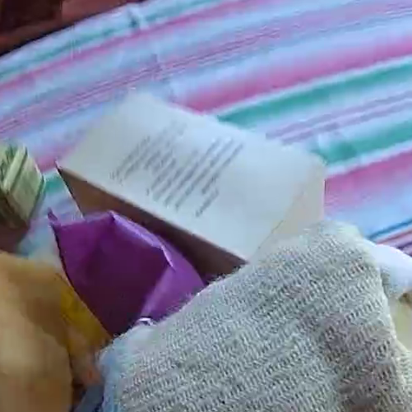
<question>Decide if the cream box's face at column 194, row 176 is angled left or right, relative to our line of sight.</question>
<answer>Left</answer>
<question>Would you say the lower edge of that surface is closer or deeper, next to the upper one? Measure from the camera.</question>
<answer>Closer</answer>
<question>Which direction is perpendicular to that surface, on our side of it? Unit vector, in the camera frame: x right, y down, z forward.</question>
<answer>[-0.22, -0.62, -0.75]</answer>
